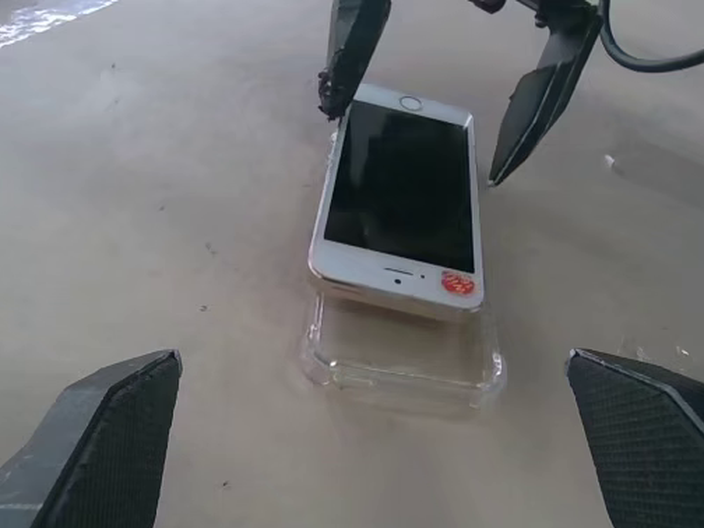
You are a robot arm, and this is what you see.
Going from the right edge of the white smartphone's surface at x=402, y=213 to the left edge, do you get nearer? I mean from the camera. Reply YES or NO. YES
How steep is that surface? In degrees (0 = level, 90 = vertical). 3°
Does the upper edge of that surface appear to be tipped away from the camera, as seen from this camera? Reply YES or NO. YES
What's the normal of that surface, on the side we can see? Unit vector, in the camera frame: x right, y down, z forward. x=0.20, y=-0.67, z=-0.71
